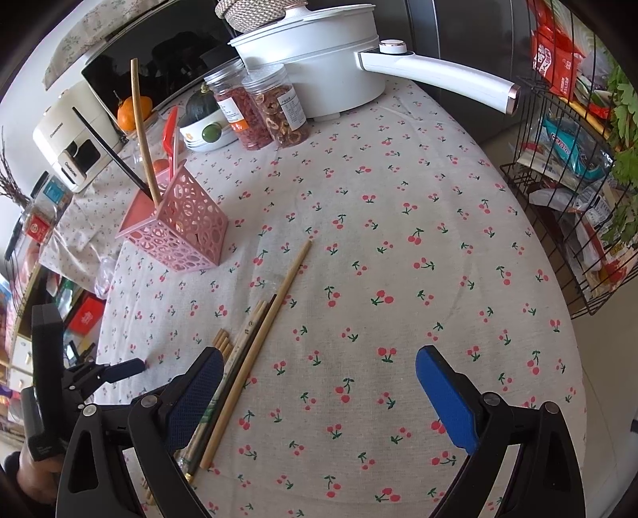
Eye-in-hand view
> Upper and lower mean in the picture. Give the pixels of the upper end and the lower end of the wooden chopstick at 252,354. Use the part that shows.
308,239 and 203,469
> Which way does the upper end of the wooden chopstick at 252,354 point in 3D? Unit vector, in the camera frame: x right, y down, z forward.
x=0.40, y=-0.84, z=0.38
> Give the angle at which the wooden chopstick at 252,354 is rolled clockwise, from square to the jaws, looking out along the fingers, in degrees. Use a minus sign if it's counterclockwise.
27
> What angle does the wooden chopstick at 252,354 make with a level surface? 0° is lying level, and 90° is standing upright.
0°
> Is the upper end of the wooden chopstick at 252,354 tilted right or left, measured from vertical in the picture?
Right
